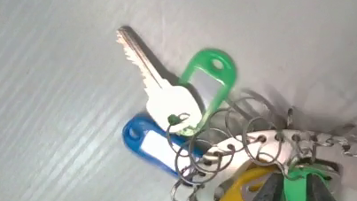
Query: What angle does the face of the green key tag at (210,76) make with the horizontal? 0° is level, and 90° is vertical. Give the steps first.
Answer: Normal (right, down, forward): x=-0.36, y=0.45, z=-0.81
Up: x=-0.36, y=0.46, z=-0.81
Result: 0°
